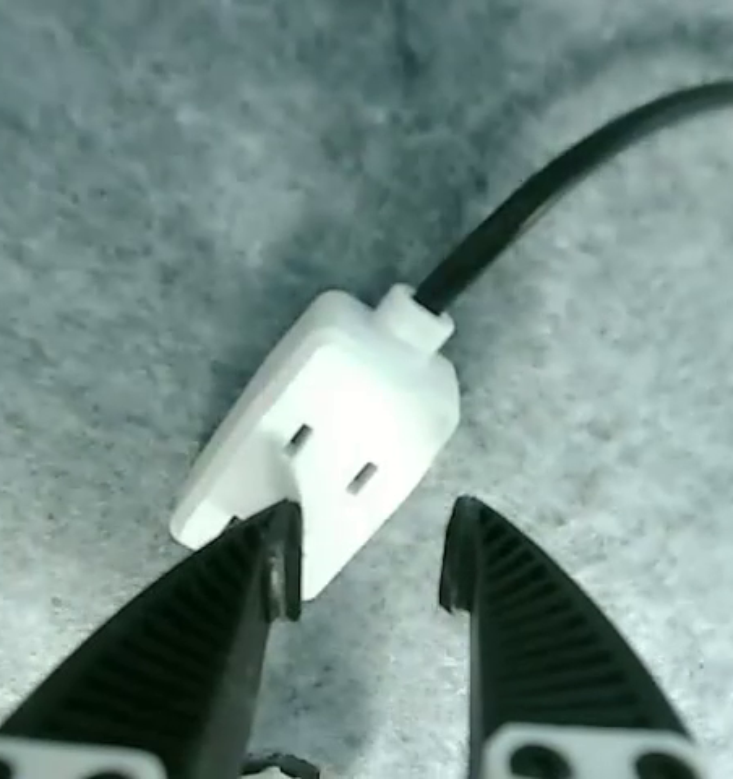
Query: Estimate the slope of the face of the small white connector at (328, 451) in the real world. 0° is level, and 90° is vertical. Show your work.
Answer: Normal (right, down, forward): (-0.08, 0.50, -0.86)
Up: (-0.01, 0.52, -0.85)
Result: 4 deg.
